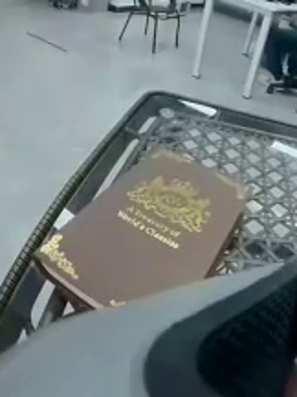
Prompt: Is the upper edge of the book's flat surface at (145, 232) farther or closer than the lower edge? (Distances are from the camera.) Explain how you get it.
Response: Normal (right, down, forward): (0.00, -0.67, -0.74)
Result: Farther.

